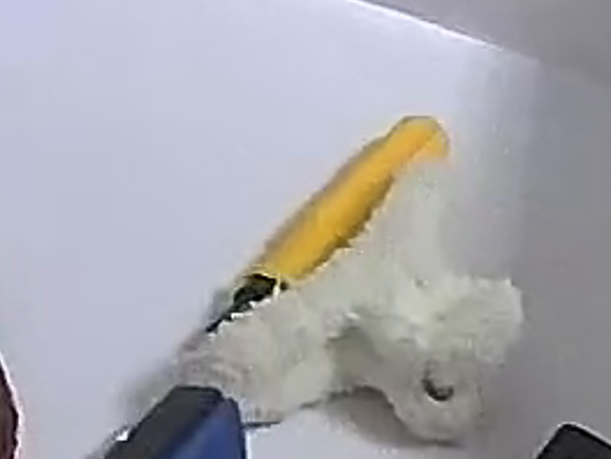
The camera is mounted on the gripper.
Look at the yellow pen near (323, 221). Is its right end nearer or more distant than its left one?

more distant

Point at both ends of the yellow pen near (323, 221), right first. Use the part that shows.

(431, 116) and (214, 326)

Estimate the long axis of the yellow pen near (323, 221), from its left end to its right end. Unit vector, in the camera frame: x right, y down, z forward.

x=0.56, y=-0.54, z=0.63

